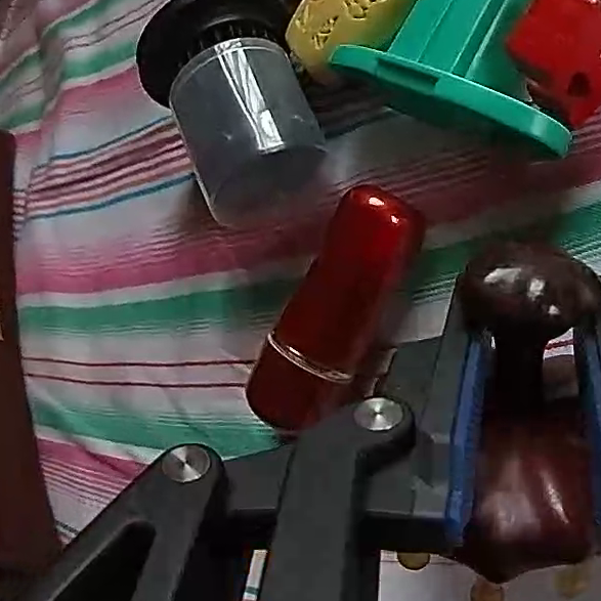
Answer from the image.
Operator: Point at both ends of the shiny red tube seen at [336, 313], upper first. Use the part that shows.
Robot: [397, 196] and [279, 430]
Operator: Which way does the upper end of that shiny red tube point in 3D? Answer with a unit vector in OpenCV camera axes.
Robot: (0.44, -0.86, -0.25)
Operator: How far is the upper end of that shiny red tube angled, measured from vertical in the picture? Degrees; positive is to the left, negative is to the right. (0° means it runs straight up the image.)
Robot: -27
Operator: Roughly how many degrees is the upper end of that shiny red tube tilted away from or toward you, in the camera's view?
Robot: toward me by 14°
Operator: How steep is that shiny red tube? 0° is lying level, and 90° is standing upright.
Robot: 0°
